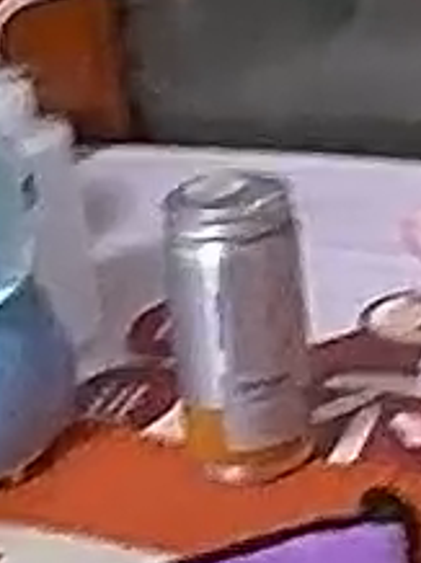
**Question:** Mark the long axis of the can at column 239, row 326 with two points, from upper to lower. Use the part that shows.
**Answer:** column 228, row 171 and column 253, row 480

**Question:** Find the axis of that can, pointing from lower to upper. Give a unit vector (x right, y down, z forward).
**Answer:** (-0.10, -0.95, -0.31)

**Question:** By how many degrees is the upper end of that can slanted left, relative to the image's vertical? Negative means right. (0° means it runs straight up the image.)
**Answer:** 5

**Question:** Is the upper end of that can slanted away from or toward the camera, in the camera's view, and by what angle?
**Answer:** toward by 20 deg

